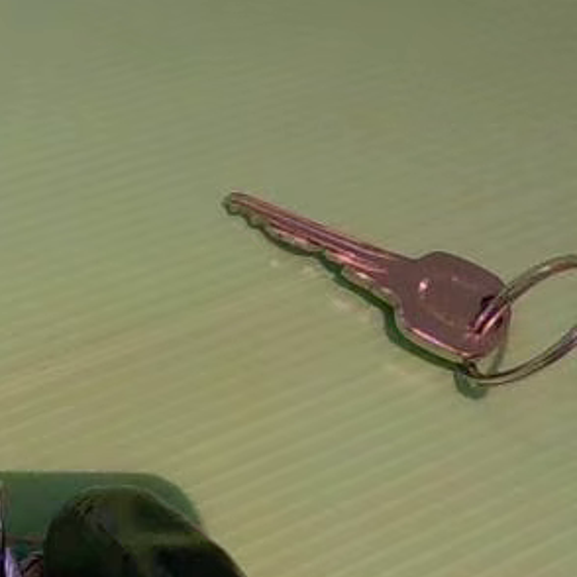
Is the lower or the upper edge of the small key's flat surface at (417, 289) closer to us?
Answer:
the lower edge
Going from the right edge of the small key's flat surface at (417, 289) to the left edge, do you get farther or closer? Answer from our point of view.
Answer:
closer
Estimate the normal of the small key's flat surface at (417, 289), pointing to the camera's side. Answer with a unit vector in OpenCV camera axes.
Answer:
[0.37, -0.65, -0.66]
